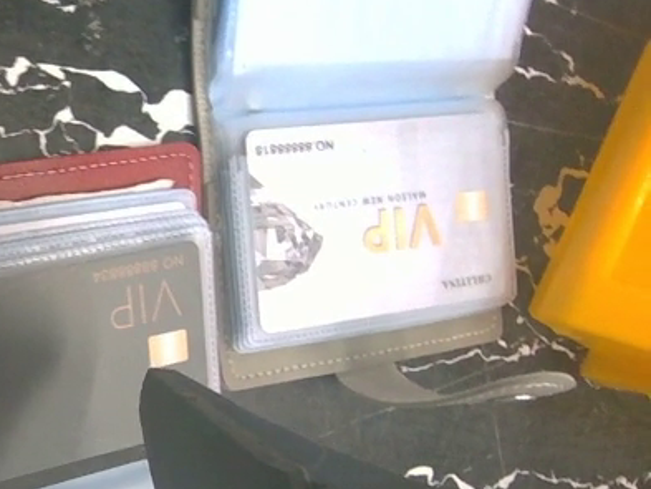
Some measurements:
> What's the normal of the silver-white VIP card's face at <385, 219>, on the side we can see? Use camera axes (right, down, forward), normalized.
(0.67, 0.00, -0.74)
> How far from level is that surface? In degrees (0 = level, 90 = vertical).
1°.
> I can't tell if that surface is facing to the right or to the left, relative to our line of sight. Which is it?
To the right.
